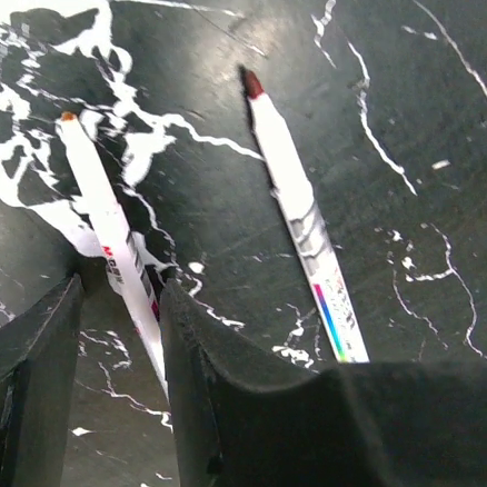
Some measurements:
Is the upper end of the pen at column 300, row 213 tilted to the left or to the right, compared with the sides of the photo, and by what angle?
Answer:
20° to the left
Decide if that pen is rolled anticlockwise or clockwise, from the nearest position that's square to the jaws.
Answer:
anticlockwise
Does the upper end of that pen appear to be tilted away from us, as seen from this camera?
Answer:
no
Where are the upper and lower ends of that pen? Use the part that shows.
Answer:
column 248, row 71 and column 354, row 364
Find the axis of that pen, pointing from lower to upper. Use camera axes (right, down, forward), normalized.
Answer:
x=-0.33, y=-0.77, z=-0.55
